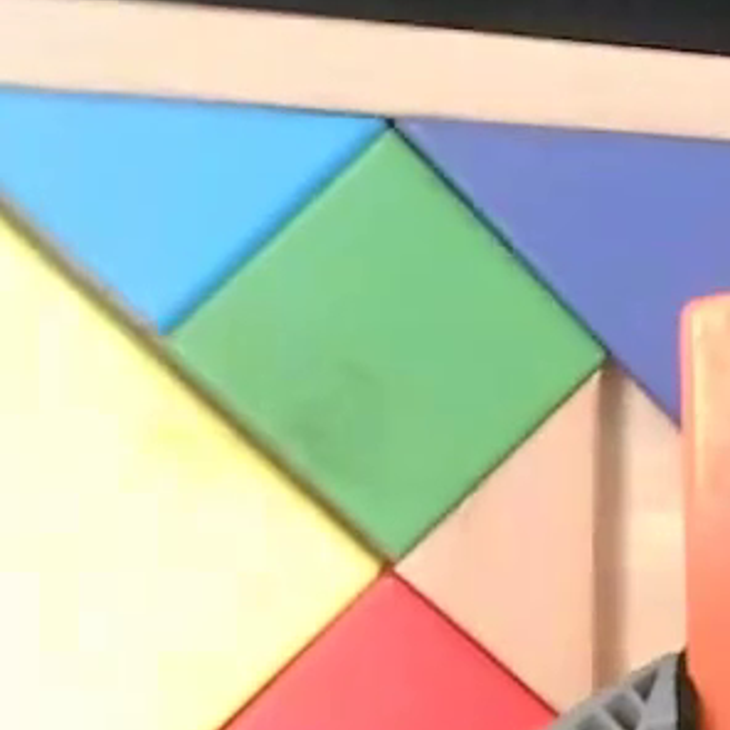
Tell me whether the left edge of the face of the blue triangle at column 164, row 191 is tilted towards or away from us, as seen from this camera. away from us
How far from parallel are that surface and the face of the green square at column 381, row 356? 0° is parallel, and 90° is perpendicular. 1 deg
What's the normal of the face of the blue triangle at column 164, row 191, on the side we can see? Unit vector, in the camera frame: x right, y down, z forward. (-0.09, 0.01, -1.00)
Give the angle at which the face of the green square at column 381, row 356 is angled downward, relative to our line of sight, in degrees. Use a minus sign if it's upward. 1
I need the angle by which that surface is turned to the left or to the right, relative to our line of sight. to the left by 4 deg
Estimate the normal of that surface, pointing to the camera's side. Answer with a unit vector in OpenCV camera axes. (-0.08, 0.03, -1.00)
